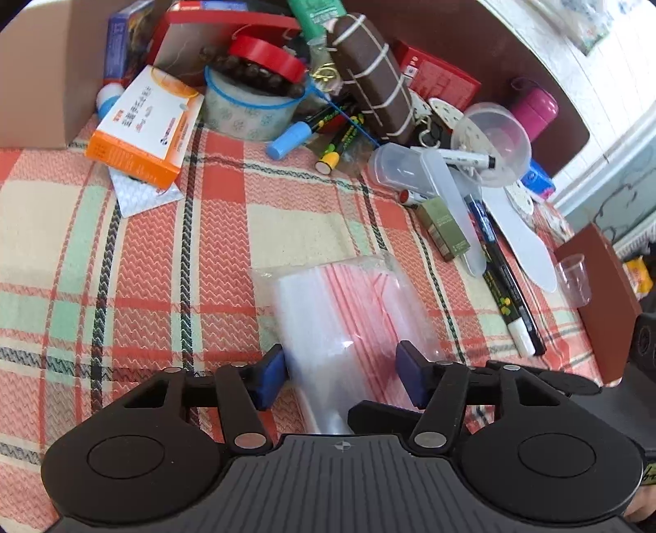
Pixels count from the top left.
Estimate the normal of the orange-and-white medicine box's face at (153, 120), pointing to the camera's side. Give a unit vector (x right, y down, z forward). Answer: (0.73, -0.45, -0.51)
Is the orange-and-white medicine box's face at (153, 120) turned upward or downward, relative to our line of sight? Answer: upward
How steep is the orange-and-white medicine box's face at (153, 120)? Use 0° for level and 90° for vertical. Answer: 23°
